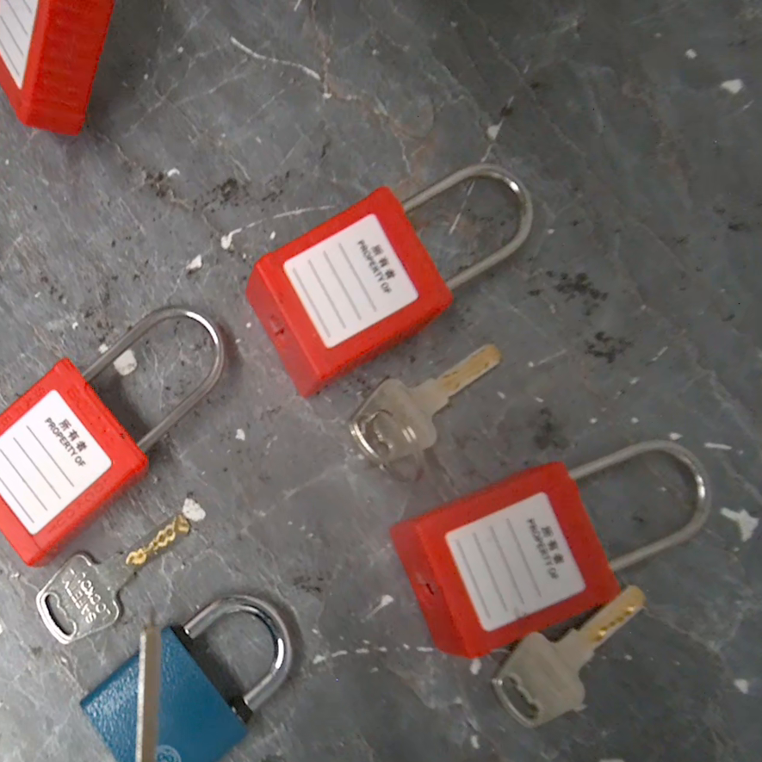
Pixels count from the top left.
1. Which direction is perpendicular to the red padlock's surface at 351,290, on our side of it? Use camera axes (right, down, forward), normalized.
[0.34, -0.26, -0.90]
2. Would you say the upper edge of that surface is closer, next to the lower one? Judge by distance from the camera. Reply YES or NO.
NO
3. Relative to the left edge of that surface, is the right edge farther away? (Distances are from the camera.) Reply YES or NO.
YES
